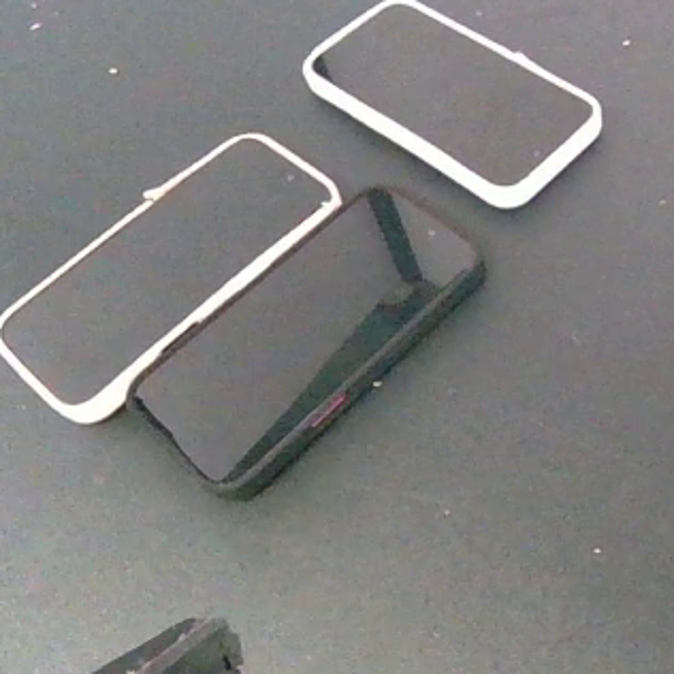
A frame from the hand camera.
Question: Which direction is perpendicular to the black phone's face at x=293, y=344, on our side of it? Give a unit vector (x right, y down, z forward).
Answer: x=-0.31, y=-0.51, z=-0.80

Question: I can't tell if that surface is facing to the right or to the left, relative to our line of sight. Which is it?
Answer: to the left

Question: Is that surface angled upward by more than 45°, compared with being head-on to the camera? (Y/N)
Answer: N

